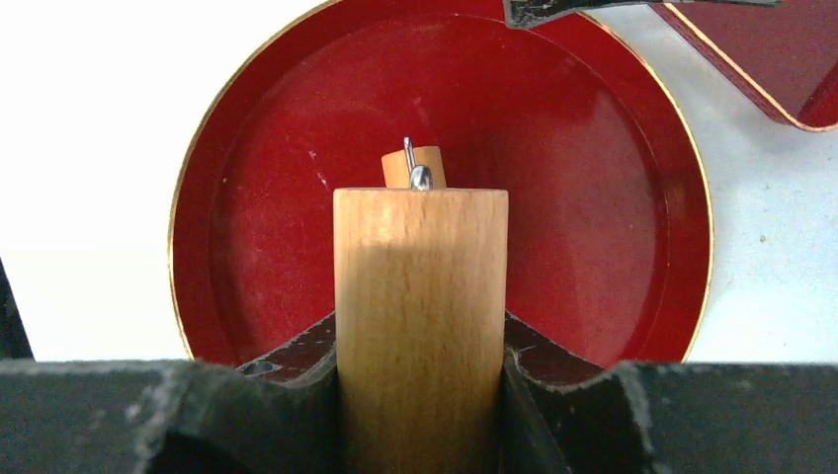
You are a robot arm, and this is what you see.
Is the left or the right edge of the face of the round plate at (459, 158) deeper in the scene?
The right edge

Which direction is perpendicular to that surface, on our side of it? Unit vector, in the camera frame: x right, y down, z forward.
(0.09, 0.11, -0.99)

